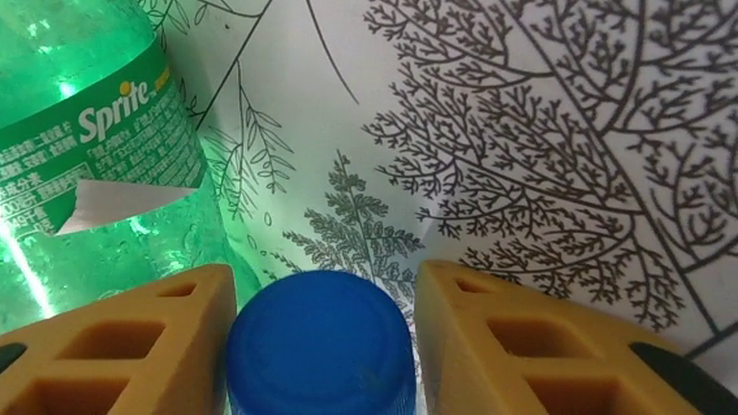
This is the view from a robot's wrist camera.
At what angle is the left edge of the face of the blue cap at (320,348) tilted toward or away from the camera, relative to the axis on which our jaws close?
away from the camera by 2 degrees

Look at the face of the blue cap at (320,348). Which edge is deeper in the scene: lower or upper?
the upper edge

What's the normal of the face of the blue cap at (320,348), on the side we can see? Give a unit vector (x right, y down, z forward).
(0.01, -0.71, -0.71)

